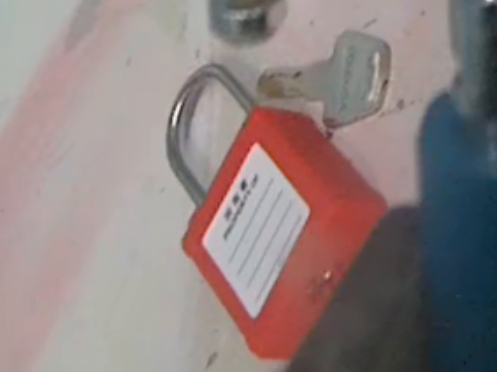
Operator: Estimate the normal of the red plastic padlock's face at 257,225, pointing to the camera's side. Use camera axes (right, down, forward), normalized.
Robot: (-0.75, -0.15, -0.64)
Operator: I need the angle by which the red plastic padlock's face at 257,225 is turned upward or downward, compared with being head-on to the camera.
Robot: up by 11°
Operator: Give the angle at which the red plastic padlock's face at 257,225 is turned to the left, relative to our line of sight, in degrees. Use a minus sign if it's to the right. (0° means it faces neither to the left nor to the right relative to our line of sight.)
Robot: 49
